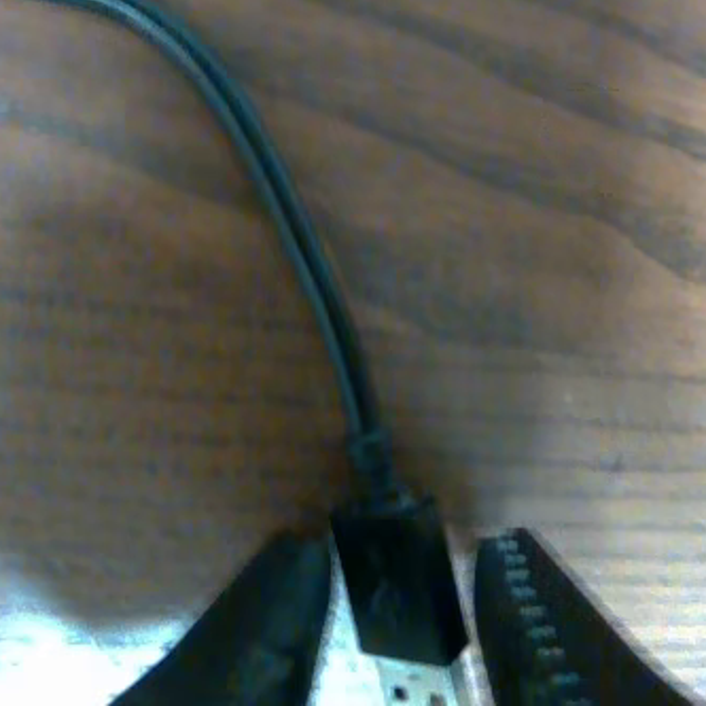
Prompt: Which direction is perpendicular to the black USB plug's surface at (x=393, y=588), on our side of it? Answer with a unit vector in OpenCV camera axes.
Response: [-0.34, 0.28, -0.90]

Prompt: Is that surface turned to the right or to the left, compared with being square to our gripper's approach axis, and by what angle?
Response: To the left by 16°.

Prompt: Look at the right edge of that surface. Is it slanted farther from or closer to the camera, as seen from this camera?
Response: Closer to the camera.

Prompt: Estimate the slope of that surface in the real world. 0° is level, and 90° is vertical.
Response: 31°.

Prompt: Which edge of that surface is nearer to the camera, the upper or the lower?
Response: The upper edge.

